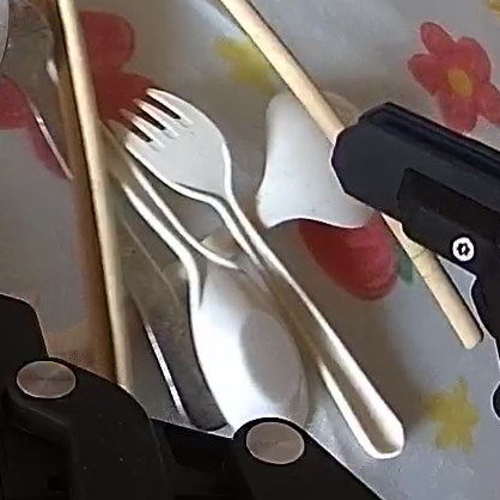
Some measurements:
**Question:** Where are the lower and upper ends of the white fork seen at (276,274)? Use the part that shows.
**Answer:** (395,456) and (144,96)

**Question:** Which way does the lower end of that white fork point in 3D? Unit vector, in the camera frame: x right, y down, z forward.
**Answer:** [0.59, 0.79, 0.19]

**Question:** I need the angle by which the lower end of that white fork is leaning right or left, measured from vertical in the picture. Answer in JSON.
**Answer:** {"direction": "right", "degrees": 35}

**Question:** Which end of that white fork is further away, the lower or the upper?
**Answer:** The lower end.

